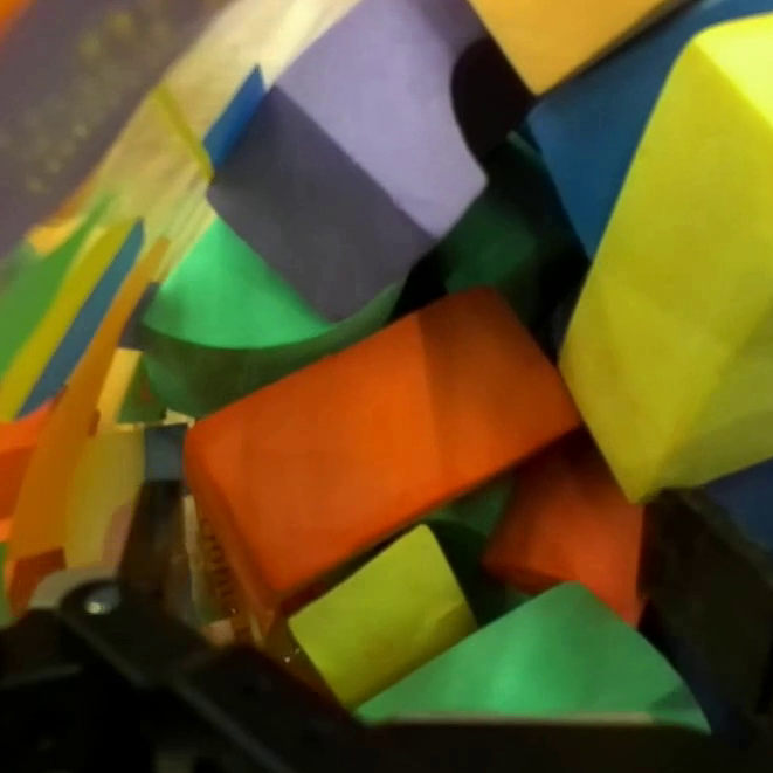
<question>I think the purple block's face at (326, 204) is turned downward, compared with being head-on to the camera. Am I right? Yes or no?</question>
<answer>yes</answer>
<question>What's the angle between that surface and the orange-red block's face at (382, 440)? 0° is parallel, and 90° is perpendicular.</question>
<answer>57 deg</answer>
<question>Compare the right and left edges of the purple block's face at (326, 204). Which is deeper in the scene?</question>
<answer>left</answer>
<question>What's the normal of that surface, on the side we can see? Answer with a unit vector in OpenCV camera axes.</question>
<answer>[-0.37, 0.46, -0.81]</answer>
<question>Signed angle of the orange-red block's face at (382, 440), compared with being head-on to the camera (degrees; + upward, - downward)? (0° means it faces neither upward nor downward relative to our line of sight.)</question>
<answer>18</answer>
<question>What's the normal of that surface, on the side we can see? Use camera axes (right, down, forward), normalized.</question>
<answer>[0.10, -0.36, -0.93]</answer>
